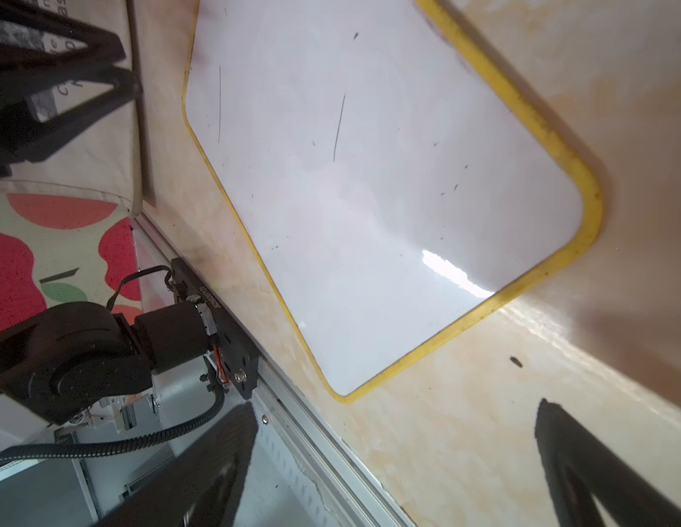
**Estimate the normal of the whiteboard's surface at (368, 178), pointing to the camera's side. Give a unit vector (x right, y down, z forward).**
[-0.72, 0.23, -0.66]

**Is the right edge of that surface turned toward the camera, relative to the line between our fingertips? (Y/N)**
Y

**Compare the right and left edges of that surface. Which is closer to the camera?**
the right edge

